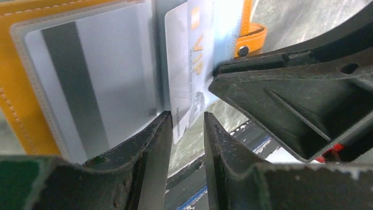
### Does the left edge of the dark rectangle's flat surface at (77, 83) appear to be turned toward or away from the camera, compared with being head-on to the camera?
Toward

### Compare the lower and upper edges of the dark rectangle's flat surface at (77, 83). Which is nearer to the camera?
Upper

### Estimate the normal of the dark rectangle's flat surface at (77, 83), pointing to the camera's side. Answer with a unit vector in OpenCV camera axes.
(0.68, 0.46, -0.57)

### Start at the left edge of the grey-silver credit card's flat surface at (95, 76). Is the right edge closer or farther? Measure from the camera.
Farther

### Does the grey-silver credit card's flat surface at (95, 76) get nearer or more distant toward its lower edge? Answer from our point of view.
More distant

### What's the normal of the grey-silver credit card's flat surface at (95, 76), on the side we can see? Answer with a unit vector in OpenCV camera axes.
(0.67, 0.46, -0.58)

